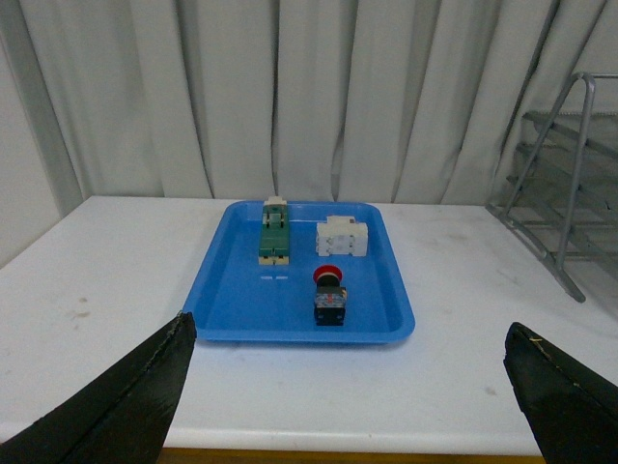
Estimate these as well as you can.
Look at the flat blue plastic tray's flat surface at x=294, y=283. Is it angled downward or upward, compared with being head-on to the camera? Up
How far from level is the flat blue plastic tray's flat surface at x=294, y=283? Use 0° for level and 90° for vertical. 0 degrees
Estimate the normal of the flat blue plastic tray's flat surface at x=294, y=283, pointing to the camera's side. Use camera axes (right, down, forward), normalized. x=0.01, y=-0.86, z=-0.51
